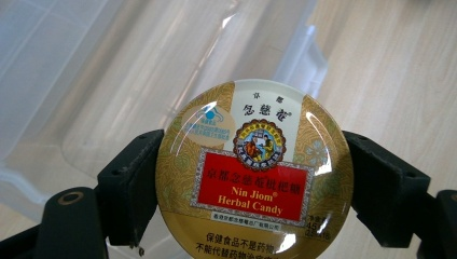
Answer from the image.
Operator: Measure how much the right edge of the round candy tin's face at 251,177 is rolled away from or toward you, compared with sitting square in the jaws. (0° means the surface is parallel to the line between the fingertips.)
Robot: 2 degrees toward me
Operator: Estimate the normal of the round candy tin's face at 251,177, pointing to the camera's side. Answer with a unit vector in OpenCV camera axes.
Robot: x=-0.03, y=-0.07, z=-1.00
